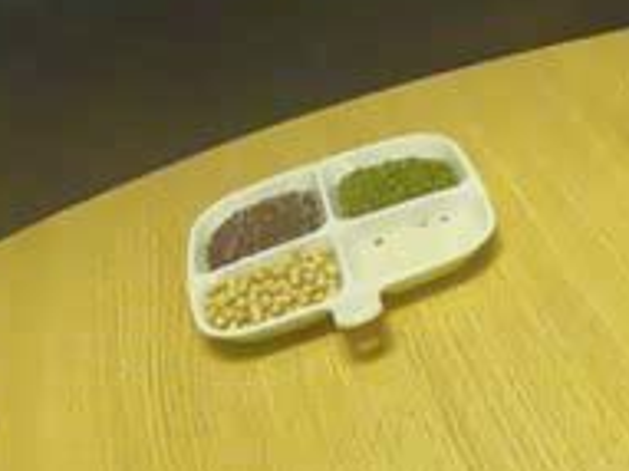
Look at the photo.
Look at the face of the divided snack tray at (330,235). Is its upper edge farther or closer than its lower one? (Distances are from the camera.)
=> farther
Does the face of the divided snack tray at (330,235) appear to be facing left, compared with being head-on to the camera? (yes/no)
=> yes
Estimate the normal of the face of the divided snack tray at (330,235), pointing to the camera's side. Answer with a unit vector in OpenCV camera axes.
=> x=-0.27, y=-0.83, z=-0.49
